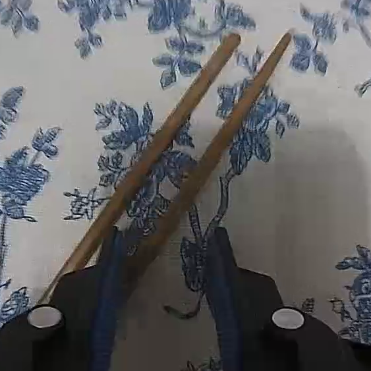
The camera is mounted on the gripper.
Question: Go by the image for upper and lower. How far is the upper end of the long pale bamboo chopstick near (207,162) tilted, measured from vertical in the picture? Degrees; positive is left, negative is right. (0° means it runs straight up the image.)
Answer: -33

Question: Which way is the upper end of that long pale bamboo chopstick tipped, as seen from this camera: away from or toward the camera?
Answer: away

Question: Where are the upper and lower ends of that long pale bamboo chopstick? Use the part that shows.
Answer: (289,33) and (122,290)

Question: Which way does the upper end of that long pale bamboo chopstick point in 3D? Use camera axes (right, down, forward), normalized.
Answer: x=0.54, y=-0.81, z=0.23

